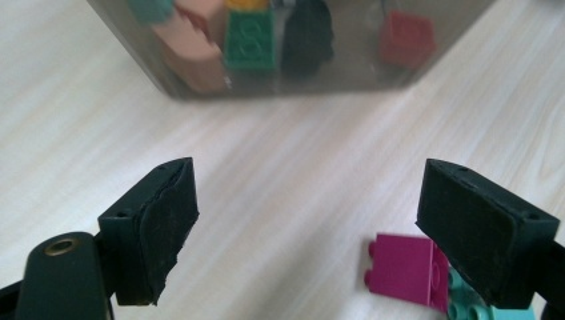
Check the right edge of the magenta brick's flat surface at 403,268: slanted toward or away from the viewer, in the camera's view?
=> Toward the viewer
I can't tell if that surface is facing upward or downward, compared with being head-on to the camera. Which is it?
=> Upward
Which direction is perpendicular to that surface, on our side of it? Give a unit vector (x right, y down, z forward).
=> (-0.63, -0.43, -0.64)
